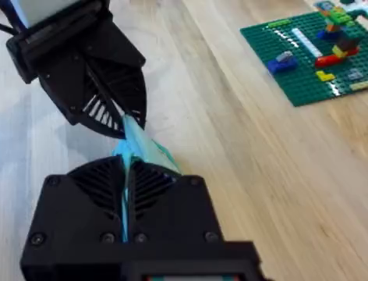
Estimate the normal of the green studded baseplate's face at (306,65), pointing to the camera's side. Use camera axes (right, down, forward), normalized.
(0.03, -0.54, -0.84)
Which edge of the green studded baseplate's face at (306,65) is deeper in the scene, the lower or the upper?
upper
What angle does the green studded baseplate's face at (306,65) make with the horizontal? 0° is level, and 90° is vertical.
1 deg
